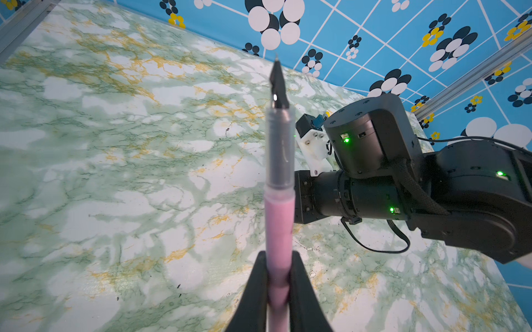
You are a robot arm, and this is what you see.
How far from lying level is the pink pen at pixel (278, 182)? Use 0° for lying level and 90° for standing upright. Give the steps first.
Ends: upper (279, 59); lower (279, 331)
Axis, lower to upper (right, down, forward): x=-0.02, y=-0.95, z=-0.32
Up: x=0.36, y=-0.43, z=-0.83
Result: 42 degrees

